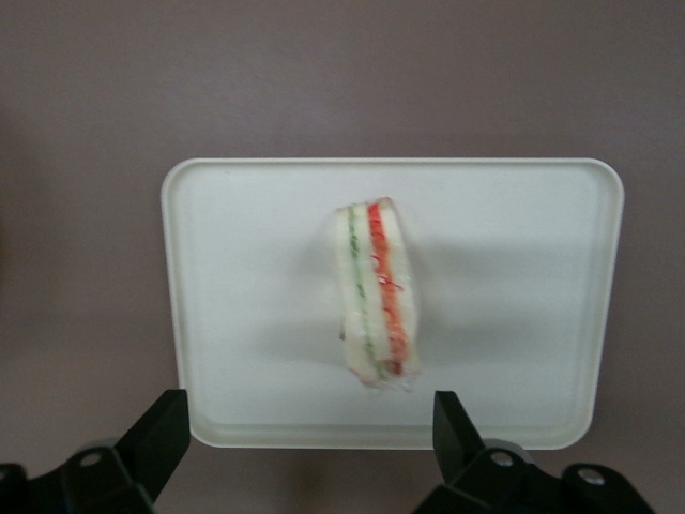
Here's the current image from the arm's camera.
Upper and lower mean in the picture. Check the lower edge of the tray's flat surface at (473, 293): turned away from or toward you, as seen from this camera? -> Away from me.
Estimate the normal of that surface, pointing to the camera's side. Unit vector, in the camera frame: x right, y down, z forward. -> [-0.02, 0.20, -0.98]
